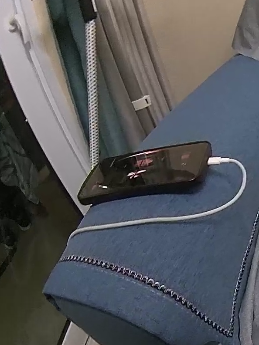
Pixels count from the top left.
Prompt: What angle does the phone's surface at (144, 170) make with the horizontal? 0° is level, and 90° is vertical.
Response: 7 deg

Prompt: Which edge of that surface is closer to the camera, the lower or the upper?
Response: Lower

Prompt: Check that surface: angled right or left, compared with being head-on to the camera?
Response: Left

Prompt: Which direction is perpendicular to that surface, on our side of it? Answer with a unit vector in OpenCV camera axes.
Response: x=-0.39, y=-0.77, z=-0.50

